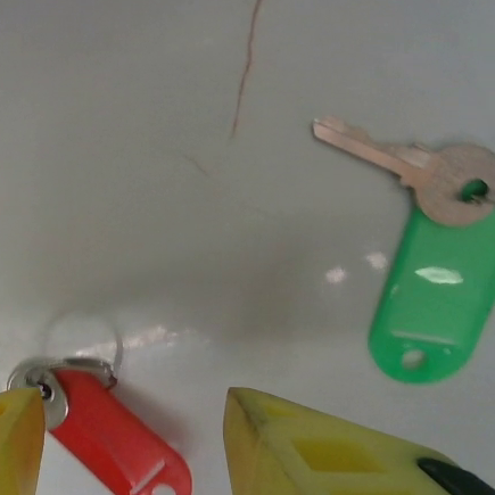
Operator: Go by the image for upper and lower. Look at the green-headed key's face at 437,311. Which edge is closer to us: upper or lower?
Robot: Upper.
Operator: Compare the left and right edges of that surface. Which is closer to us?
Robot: Left.
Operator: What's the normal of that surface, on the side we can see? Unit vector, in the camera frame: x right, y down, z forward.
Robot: x=0.09, y=0.34, z=-0.94
